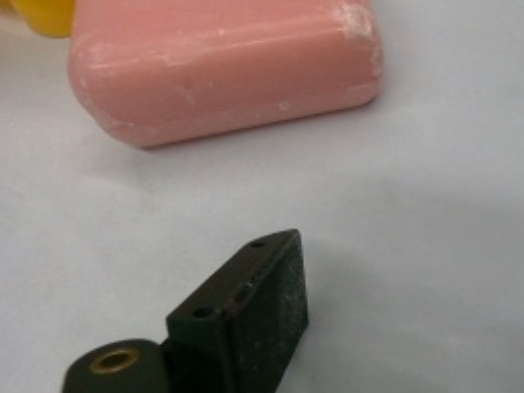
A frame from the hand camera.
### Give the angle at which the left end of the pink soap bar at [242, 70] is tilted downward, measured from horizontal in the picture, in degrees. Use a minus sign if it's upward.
4

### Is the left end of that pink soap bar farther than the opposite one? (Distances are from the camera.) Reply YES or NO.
YES

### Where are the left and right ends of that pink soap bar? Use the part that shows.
[70, 82] and [382, 59]

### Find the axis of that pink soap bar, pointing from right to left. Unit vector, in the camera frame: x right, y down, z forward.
x=-0.97, y=0.13, z=0.19

